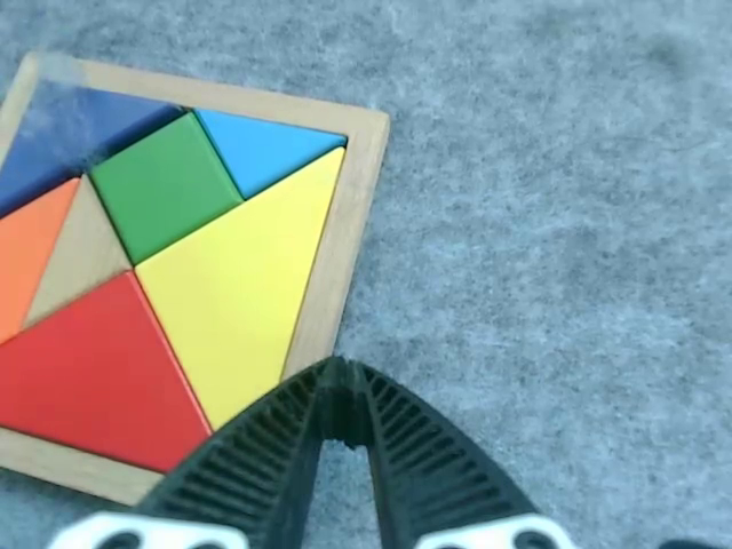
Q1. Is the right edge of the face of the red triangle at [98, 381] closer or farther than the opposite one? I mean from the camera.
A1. closer

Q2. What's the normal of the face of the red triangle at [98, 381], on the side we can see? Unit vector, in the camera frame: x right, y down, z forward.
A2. (-0.08, -0.19, -0.98)

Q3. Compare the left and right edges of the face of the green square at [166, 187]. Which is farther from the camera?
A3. the left edge

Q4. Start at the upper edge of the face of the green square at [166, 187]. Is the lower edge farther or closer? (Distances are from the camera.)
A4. closer

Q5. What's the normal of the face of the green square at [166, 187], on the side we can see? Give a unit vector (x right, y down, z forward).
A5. (-0.08, -0.24, -0.97)

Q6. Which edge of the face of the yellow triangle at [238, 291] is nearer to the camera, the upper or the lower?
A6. the lower edge

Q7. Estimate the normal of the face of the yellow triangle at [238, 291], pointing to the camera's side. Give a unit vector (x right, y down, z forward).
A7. (-0.05, -0.22, -0.97)

